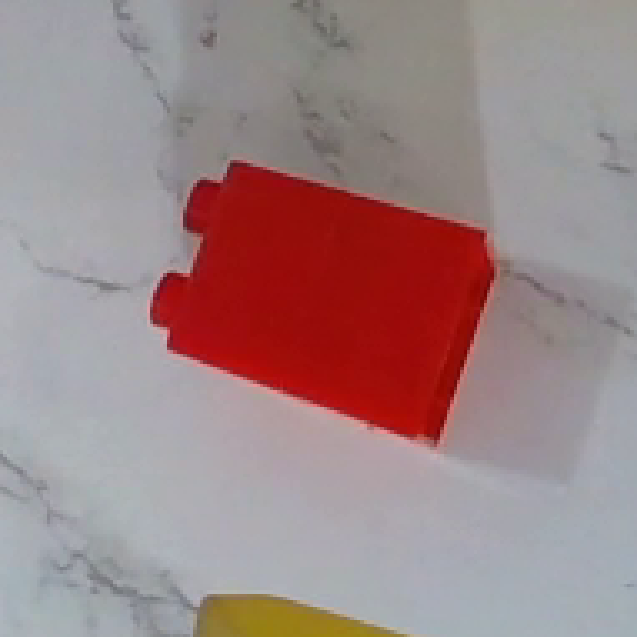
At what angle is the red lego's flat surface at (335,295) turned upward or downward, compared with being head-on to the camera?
9° up

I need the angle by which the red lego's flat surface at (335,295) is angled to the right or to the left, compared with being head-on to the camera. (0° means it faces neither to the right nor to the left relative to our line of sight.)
9° left

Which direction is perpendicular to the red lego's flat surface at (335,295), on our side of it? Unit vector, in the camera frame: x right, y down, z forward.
(-0.16, -0.13, -0.98)

